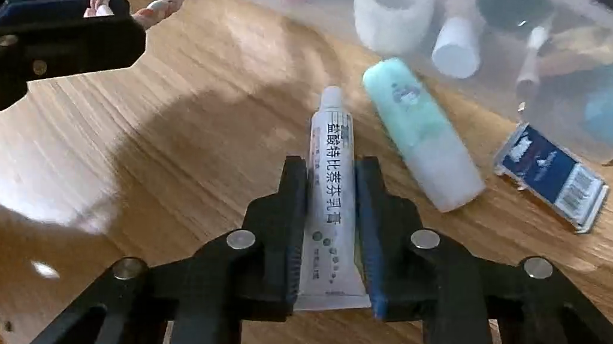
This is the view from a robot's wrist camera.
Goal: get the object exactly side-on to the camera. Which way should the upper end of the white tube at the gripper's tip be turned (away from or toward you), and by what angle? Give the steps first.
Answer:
Ends: upper (330, 86); lower (329, 312)
Axis, lower to upper (right, down, forward): (0.04, -0.84, 0.53)
Result: Turn it toward me by 31°
